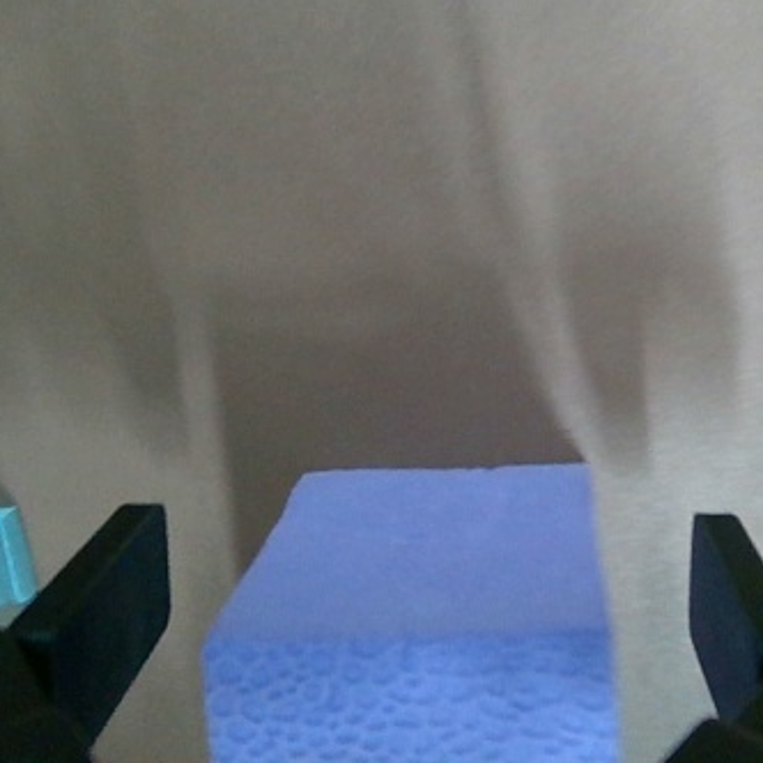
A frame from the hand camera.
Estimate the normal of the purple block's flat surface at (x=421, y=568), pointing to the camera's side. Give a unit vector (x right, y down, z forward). x=-0.06, y=-0.96, z=-0.27
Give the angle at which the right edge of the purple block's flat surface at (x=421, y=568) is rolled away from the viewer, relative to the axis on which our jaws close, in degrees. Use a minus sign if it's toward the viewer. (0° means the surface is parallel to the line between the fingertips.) -1
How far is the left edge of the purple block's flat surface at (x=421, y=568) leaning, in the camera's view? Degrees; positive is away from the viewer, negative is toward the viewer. 7
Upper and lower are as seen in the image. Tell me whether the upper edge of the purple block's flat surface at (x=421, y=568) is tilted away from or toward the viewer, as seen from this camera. away
